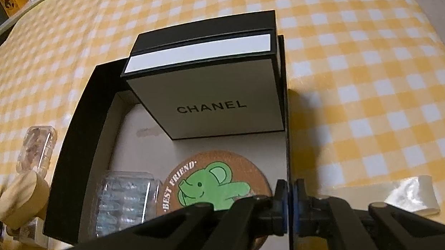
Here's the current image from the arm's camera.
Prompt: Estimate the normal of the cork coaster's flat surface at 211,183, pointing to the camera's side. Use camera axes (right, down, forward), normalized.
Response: (-0.26, -0.54, -0.80)

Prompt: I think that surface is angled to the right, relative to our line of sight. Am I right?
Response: Nope

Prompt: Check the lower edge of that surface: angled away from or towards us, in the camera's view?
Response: Towards

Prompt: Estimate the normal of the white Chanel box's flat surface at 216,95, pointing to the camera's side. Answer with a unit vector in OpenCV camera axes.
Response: (-0.06, 0.83, -0.55)

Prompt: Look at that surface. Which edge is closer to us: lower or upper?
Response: Upper

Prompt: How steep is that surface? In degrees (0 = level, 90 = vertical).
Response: 85°

